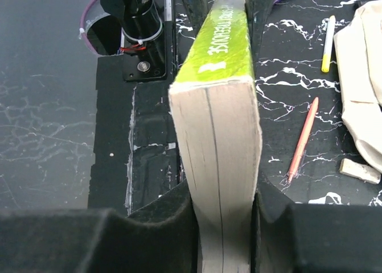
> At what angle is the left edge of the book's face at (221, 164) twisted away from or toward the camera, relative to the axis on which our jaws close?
0°
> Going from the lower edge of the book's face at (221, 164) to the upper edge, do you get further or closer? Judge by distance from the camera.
closer
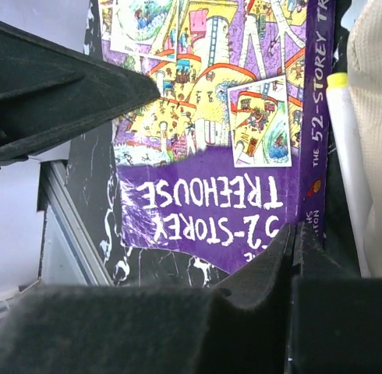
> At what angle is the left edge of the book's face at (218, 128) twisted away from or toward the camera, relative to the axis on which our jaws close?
away from the camera by 31°
